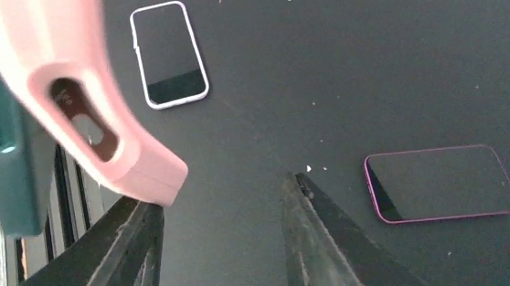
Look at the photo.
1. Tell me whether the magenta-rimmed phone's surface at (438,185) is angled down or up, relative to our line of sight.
Up.
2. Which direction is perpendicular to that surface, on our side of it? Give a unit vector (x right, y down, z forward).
[0.06, -0.32, -0.94]
